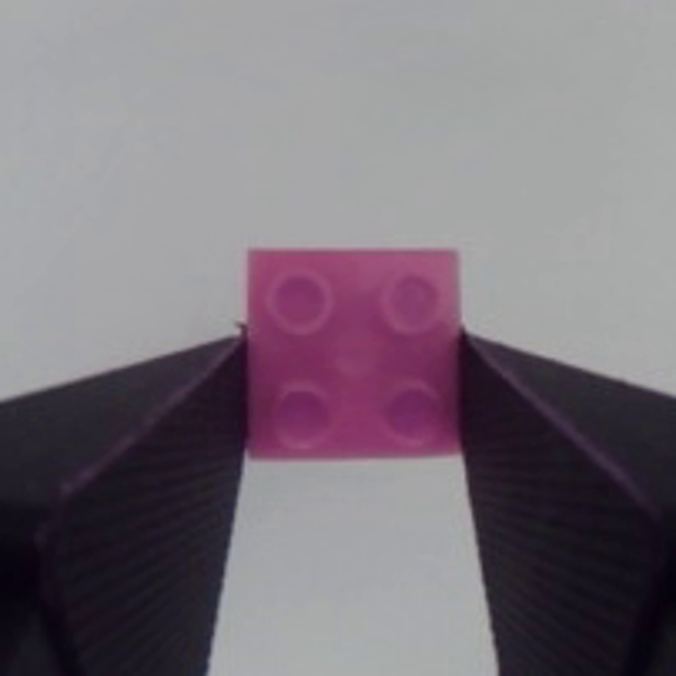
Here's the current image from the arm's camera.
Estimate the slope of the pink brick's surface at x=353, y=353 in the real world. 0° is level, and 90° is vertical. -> 11°
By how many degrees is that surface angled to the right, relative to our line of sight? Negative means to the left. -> 1
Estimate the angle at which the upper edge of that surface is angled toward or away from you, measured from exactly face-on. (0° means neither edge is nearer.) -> toward me by 8°
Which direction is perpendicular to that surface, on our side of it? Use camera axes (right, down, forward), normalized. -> x=-0.01, y=0.12, z=-0.99
